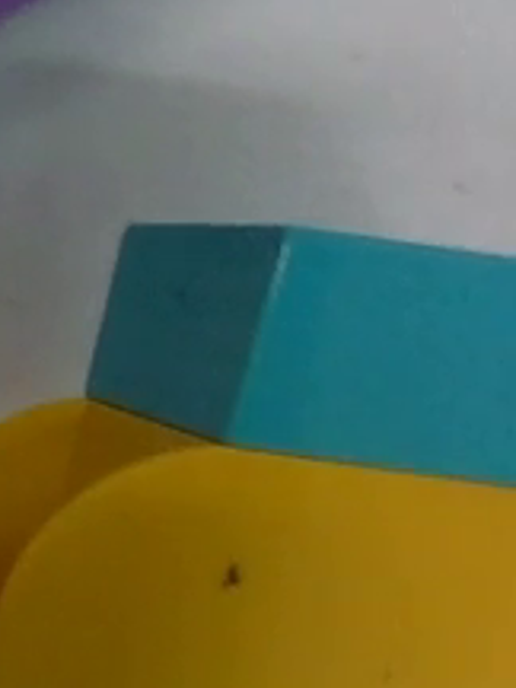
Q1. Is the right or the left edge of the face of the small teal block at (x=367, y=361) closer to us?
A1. left

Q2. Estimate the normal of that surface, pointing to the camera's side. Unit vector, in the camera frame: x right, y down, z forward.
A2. [0.43, 0.08, -0.90]

